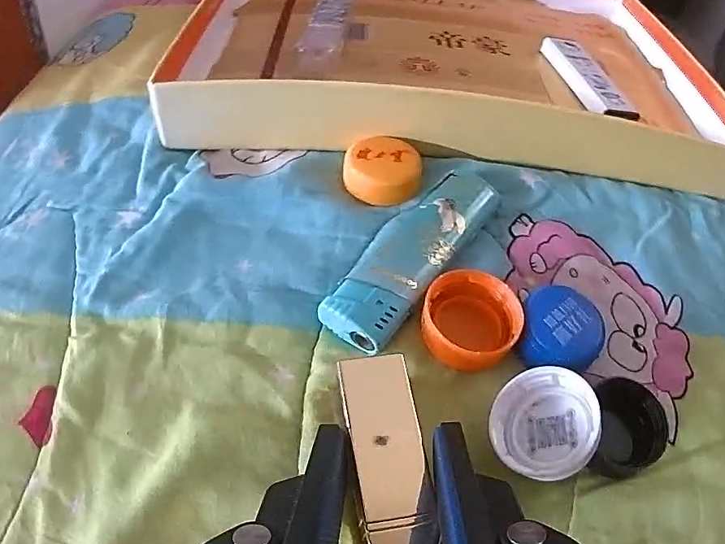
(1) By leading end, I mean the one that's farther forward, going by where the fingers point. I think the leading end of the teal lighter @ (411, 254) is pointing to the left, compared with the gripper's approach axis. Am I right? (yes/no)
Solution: no
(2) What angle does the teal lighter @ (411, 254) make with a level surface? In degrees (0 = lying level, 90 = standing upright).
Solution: 1 degree
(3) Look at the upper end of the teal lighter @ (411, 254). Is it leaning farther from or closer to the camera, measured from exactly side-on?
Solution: farther
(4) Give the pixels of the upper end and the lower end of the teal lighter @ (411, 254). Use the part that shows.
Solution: (484, 169) and (338, 340)
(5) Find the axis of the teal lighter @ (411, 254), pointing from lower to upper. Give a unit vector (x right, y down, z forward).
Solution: [0.57, -0.64, 0.51]
